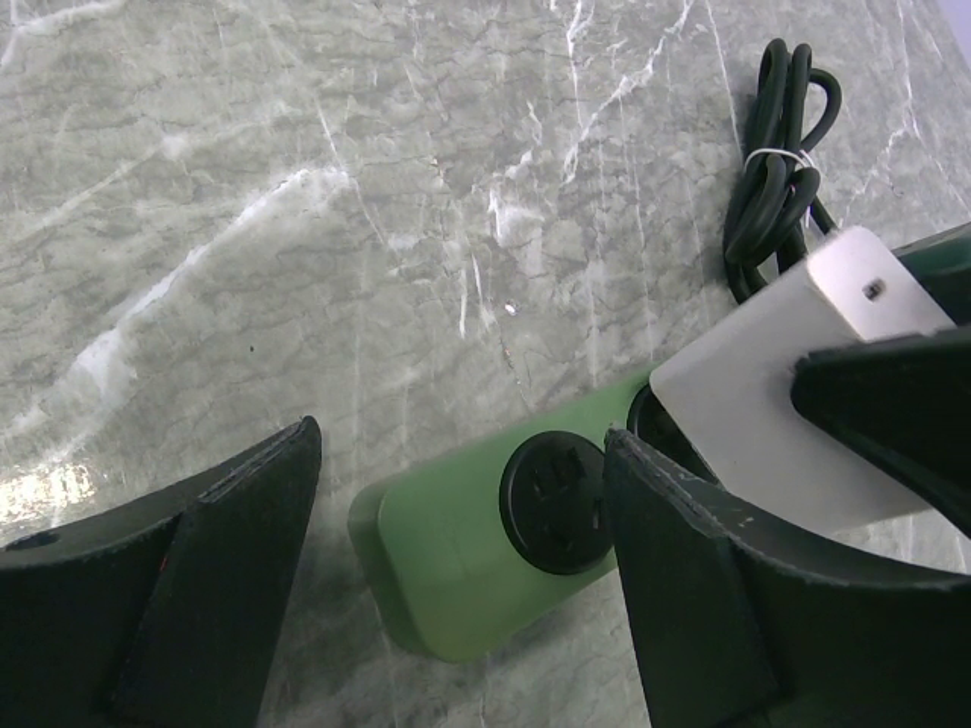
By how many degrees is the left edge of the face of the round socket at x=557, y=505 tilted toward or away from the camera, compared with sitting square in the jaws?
27° toward the camera
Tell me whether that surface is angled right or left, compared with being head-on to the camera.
right
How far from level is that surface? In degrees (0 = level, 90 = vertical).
2°
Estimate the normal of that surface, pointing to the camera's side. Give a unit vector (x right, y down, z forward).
[0.46, -0.26, -0.85]
